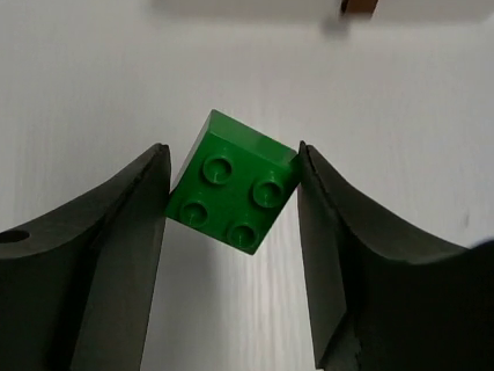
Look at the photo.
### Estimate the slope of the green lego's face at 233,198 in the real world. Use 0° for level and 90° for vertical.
30 degrees

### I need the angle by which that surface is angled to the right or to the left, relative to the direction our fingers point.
1 degree left

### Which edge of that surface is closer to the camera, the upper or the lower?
upper

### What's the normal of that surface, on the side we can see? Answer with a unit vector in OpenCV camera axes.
(-0.03, 0.37, -0.93)

